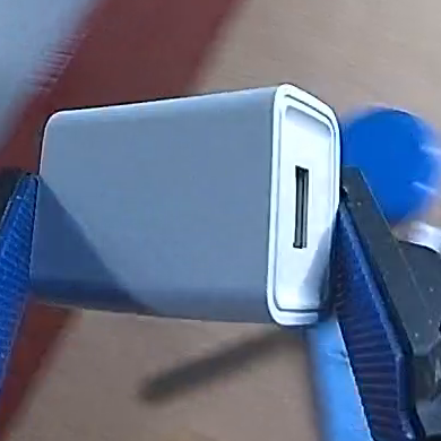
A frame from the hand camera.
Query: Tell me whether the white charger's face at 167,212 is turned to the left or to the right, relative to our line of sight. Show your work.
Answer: Normal (right, down, forward): x=-0.38, y=-0.14, z=-0.91
Result: Left
